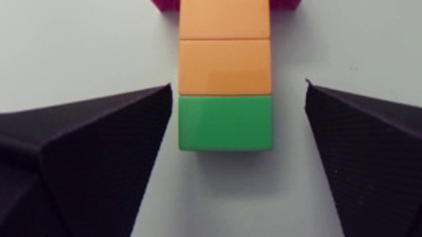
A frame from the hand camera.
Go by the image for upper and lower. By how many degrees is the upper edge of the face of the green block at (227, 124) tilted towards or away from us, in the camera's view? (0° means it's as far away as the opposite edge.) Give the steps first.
Normal (right, down, forward): (-0.08, 0.11, -0.99)
Result: 7° towards us.
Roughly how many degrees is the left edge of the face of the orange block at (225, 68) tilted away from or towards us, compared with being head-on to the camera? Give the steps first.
Normal (right, down, forward): (-0.08, 0.04, -1.00)
Result: 2° away from us.
